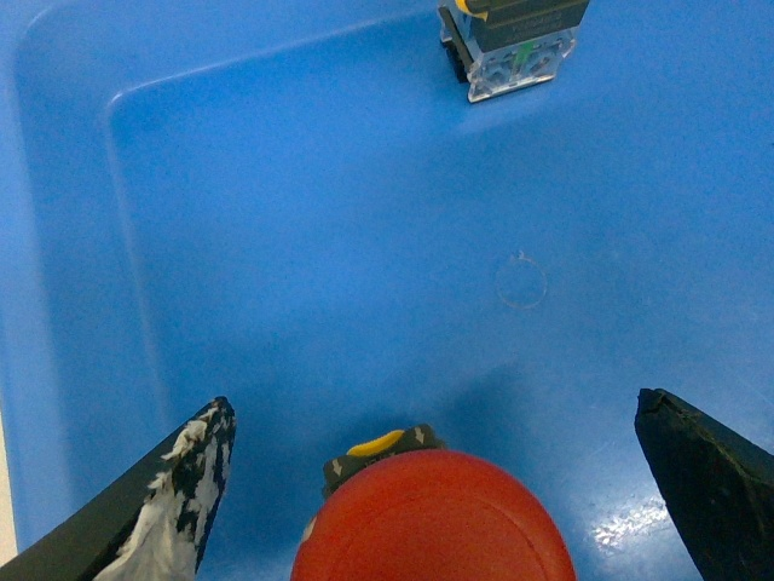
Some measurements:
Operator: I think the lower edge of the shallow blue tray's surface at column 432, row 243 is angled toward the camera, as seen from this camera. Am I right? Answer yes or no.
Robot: yes
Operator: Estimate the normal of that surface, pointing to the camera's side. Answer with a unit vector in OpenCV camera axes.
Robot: (0.01, -0.28, -0.96)
